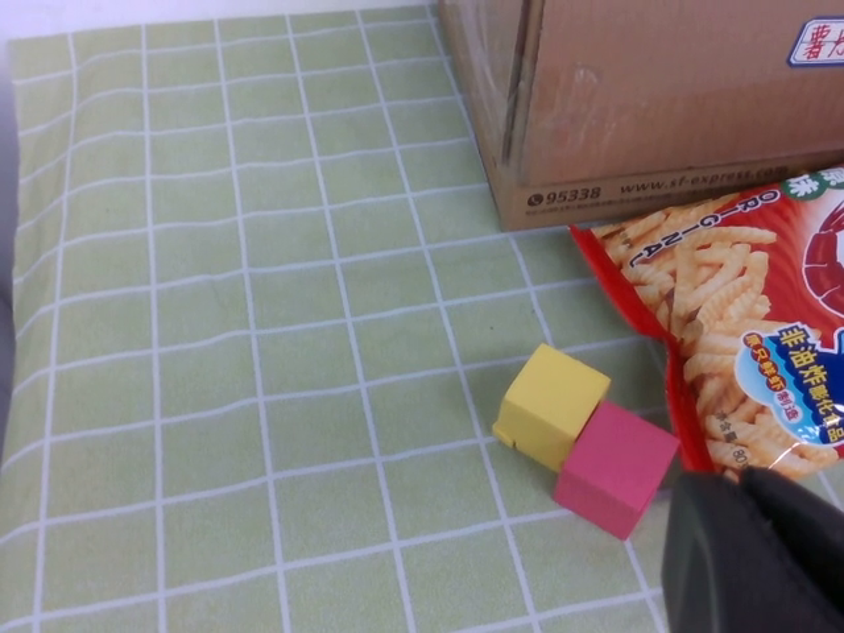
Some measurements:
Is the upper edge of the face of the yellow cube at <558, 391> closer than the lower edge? No.
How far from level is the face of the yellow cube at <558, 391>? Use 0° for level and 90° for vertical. 2°.
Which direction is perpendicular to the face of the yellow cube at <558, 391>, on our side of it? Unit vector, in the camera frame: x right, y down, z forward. [-0.01, -0.57, -0.82]
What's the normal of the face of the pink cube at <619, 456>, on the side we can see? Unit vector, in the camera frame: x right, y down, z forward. [-0.02, -0.58, -0.82]
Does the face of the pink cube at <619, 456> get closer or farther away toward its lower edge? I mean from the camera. Closer.
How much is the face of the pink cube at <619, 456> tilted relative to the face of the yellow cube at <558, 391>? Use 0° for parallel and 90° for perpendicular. 1°.
